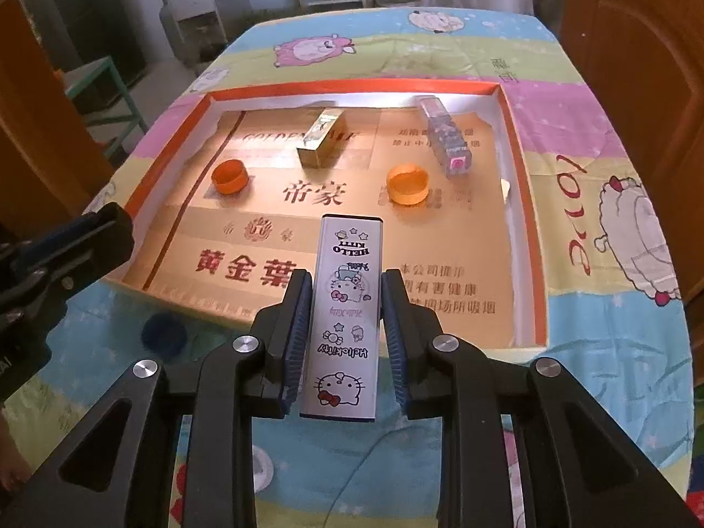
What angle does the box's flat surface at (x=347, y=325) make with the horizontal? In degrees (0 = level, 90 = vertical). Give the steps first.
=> Normal (right, down, forward): [0.04, -0.38, -0.92]
Up: [-0.13, -0.49, -0.86]
Result: 12°.
